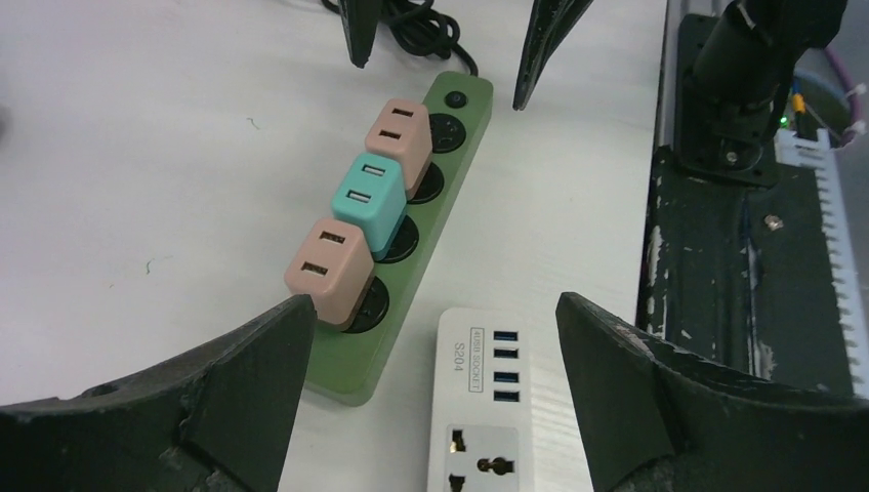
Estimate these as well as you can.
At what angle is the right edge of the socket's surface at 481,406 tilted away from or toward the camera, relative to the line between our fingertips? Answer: 1° away
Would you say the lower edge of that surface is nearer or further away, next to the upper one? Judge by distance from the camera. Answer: nearer
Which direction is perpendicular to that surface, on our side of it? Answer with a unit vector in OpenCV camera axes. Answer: (0.01, -0.51, -0.86)
